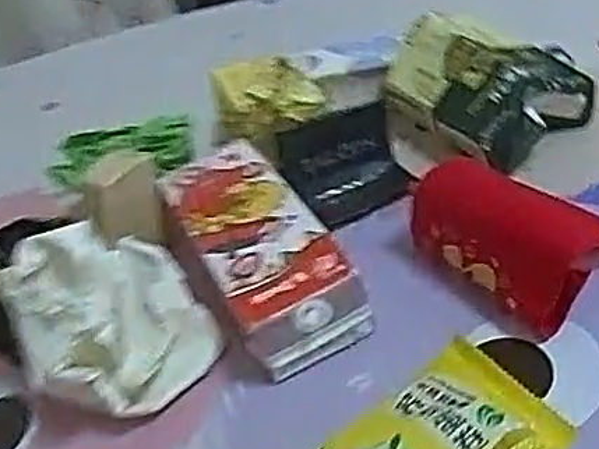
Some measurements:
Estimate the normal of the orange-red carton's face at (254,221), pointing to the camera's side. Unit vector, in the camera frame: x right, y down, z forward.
[-0.30, -0.73, -0.61]
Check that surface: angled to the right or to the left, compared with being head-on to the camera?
To the left.
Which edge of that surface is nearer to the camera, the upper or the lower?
The lower edge.
